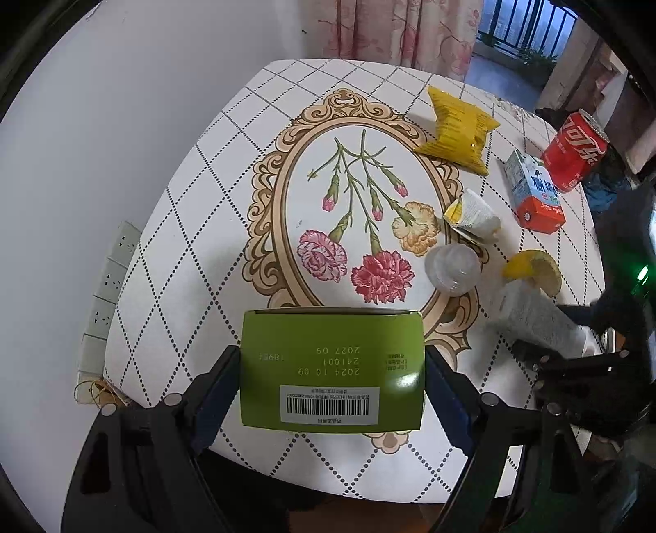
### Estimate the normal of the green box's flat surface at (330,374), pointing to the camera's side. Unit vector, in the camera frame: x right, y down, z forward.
(-0.05, -0.35, -0.93)

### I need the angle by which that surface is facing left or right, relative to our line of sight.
left by 2 deg

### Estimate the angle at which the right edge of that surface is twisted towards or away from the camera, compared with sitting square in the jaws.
towards the camera by 3 deg

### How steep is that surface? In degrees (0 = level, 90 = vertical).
1 deg

